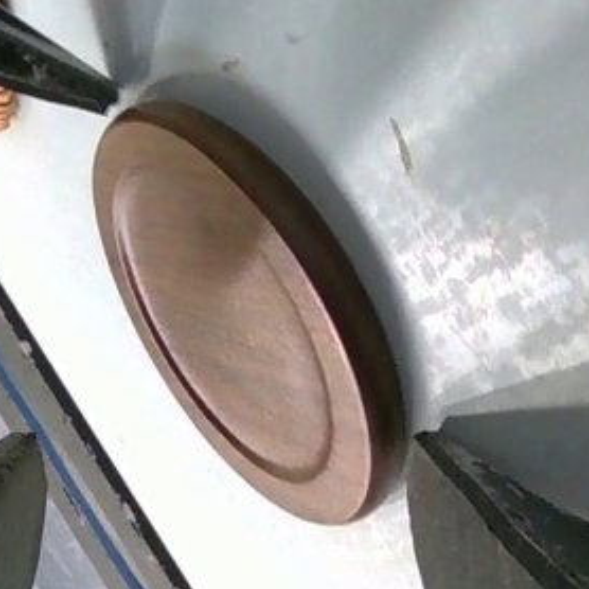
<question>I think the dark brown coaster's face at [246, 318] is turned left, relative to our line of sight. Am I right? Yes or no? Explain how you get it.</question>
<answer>Normal (right, down, forward): x=-0.75, y=0.42, z=-0.51
Result: Yes</answer>
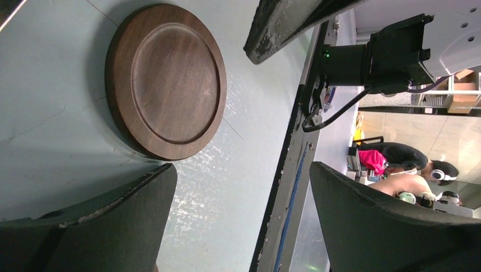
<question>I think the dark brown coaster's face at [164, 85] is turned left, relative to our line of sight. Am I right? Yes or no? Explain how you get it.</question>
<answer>Normal (right, down, forward): x=0.85, y=0.11, z=-0.52
Result: No</answer>
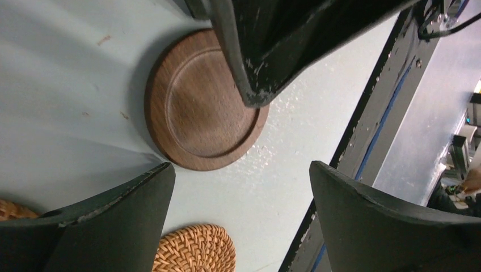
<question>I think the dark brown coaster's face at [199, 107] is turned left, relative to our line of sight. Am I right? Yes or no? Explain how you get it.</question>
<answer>Normal (right, down, forward): x=0.59, y=0.28, z=-0.75
Result: No</answer>
